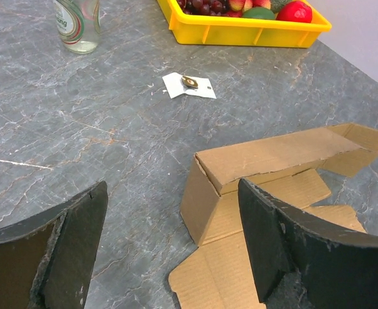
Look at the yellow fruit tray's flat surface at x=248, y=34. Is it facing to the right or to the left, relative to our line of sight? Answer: Right.
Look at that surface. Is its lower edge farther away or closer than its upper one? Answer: Farther away.
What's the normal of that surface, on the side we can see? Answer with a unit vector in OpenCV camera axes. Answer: x=0.25, y=0.92, z=-0.32
